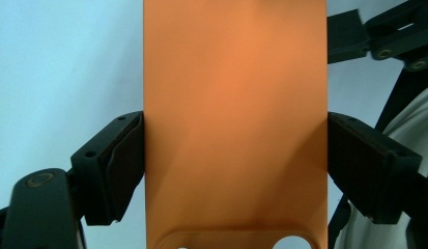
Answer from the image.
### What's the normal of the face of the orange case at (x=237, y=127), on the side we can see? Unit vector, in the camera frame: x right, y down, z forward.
x=0.00, y=0.01, z=-1.00

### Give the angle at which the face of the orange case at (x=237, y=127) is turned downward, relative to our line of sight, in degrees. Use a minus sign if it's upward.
1

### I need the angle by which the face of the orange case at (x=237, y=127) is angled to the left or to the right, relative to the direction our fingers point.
2° right

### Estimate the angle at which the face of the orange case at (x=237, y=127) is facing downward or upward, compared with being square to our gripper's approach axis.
17° up

